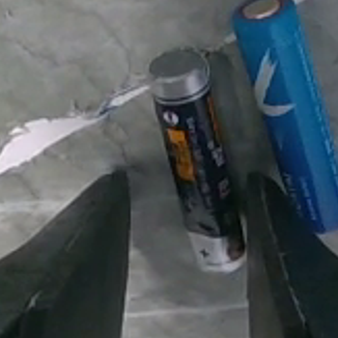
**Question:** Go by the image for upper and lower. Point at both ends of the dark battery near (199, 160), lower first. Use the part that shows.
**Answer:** (224, 272) and (174, 50)

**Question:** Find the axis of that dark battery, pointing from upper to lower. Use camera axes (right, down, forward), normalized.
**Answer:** [0.20, 0.79, 0.58]

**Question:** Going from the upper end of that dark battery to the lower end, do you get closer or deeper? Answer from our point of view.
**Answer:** deeper

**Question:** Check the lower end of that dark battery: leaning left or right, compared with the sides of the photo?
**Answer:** right

